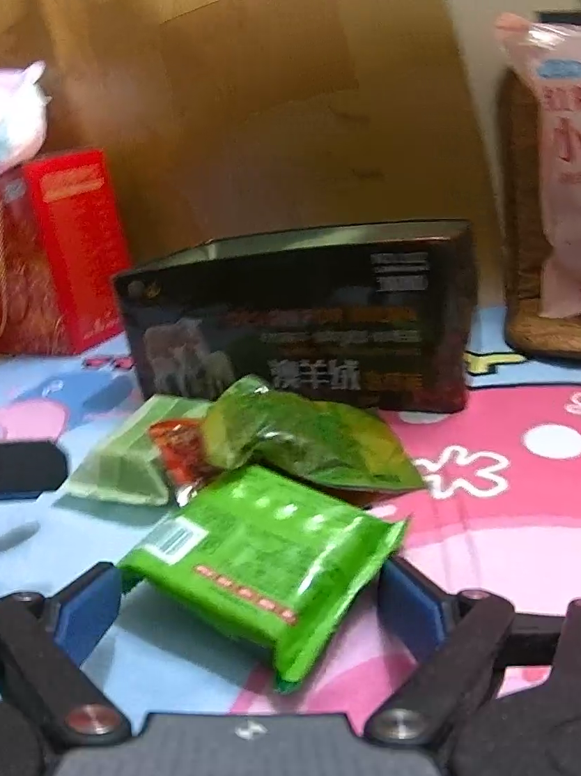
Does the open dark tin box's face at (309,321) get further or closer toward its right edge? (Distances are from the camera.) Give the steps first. Normal (right, down, forward): x=-0.39, y=0.39, z=-0.83
Result: closer
